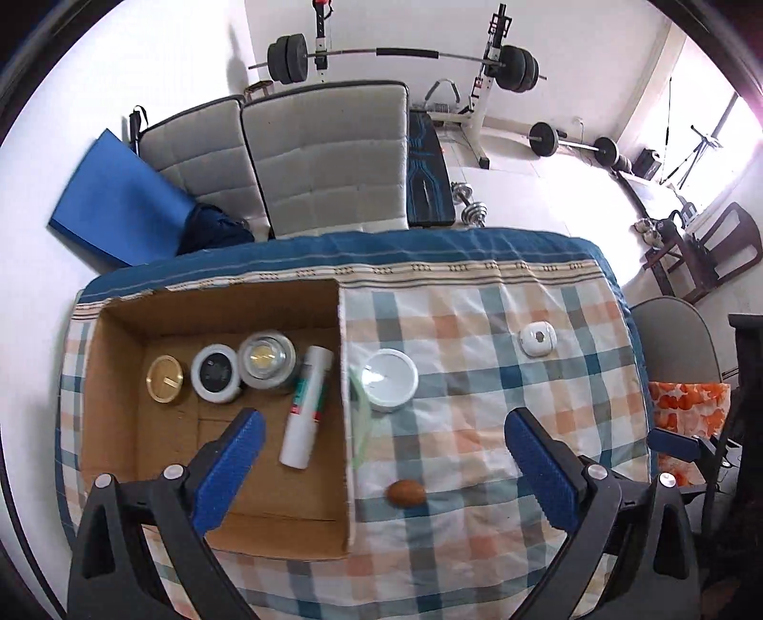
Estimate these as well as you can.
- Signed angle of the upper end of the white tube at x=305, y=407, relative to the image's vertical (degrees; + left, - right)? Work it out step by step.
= Ends: upper x=320, y=346; lower x=292, y=468
Result: -13
